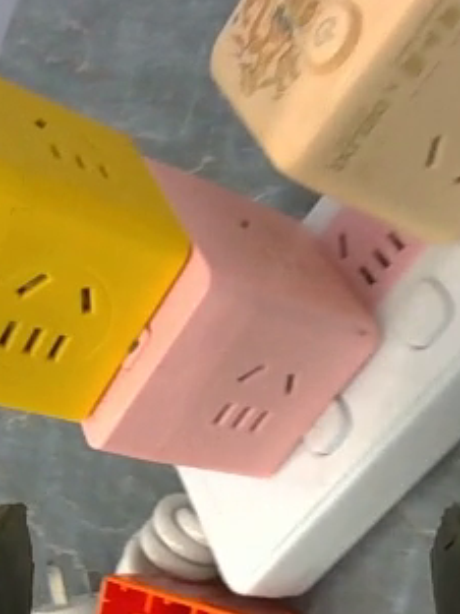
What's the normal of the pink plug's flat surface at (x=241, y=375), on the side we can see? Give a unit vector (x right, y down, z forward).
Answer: (0.37, 0.58, -0.73)
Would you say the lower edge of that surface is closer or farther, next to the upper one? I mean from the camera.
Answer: farther
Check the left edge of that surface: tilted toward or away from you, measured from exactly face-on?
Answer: toward me
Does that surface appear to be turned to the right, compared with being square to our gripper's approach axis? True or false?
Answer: true
